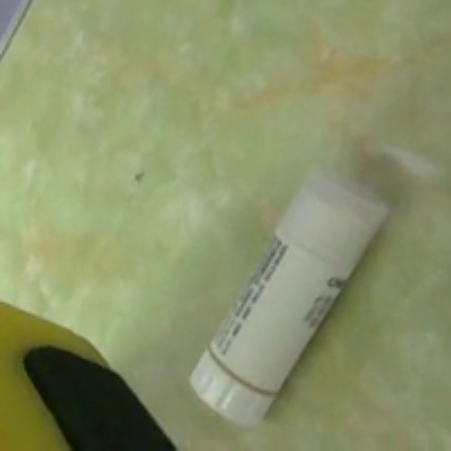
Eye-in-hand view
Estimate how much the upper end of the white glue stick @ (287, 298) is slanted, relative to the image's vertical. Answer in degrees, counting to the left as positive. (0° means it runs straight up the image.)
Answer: -30
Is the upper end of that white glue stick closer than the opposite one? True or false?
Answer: true
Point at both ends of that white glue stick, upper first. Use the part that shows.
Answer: (354, 183) and (218, 413)
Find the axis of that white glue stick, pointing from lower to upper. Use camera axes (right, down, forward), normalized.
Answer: (0.48, -0.84, -0.26)
